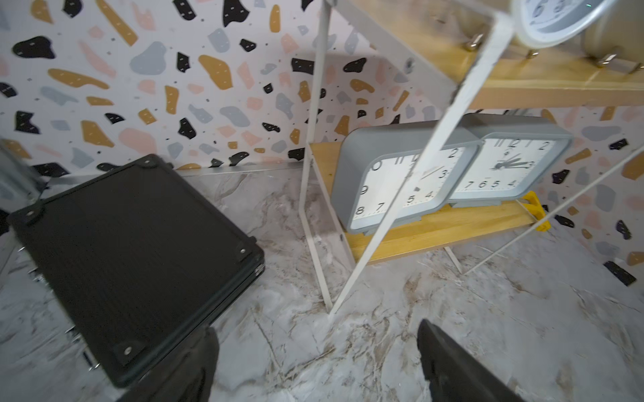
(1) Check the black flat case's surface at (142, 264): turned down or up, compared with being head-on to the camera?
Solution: Up
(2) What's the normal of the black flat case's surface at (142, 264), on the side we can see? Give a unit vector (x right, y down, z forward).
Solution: [0.19, -0.67, -0.72]
